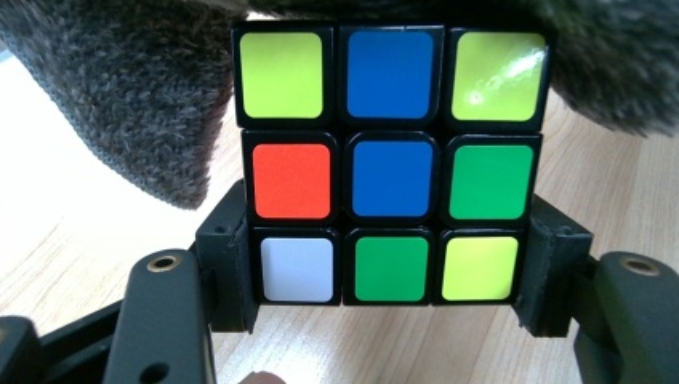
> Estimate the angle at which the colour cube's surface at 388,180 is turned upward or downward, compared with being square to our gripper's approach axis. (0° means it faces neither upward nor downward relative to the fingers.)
0 degrees.
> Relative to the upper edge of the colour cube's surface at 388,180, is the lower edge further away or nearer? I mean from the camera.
Further away.
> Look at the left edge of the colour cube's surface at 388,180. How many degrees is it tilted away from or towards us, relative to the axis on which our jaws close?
2 degrees away.
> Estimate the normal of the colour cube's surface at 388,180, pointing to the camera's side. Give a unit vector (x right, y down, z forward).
(-0.03, 0.33, -0.95)
